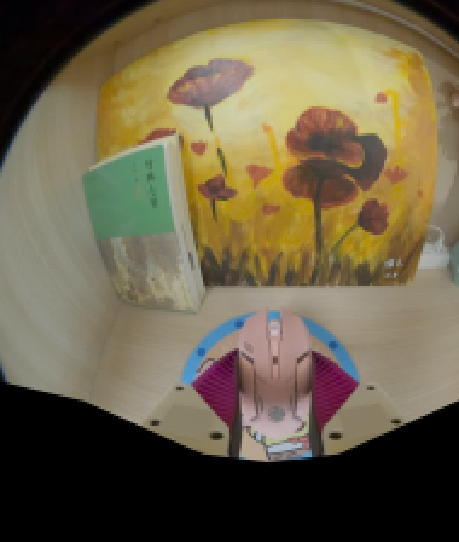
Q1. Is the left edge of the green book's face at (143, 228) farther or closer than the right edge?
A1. Farther.

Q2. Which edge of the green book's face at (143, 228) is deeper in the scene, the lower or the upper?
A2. The lower edge.

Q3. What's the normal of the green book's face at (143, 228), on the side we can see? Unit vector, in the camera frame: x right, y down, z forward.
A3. x=-0.24, y=0.54, z=-0.81

